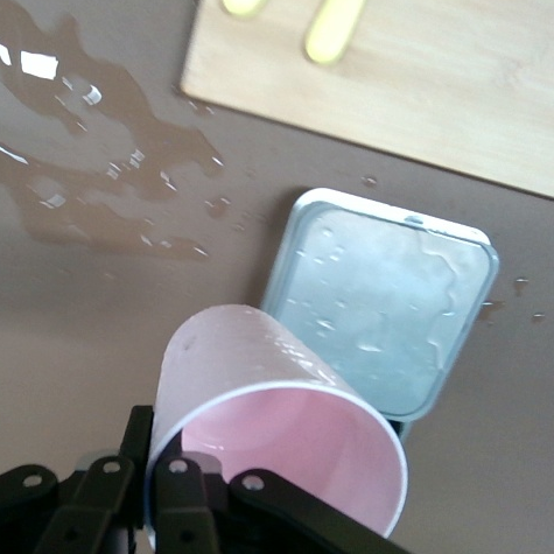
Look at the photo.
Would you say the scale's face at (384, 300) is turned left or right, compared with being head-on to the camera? right
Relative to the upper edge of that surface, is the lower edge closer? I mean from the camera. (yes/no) no
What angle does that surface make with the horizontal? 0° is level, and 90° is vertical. 1°
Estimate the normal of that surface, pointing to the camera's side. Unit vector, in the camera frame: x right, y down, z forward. (0.20, 0.31, -0.93)
